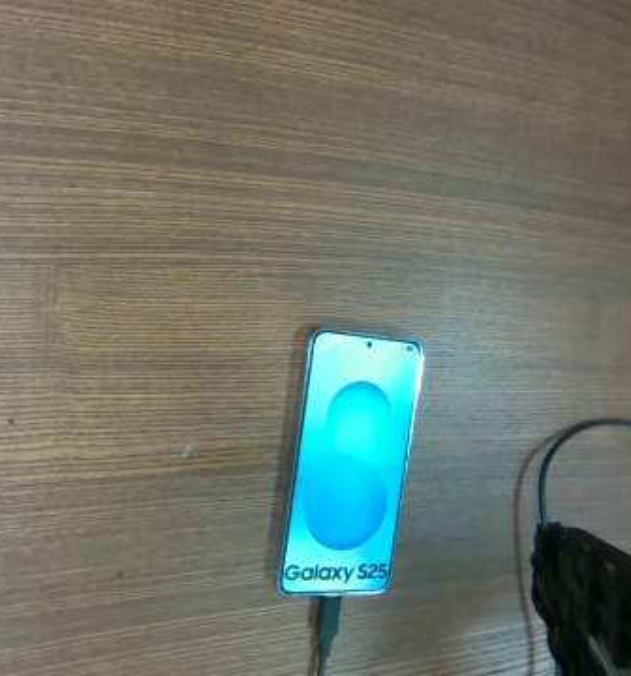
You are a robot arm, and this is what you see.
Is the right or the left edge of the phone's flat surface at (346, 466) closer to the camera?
the left edge
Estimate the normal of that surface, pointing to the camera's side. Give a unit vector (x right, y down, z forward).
(0.40, 0.06, -0.92)
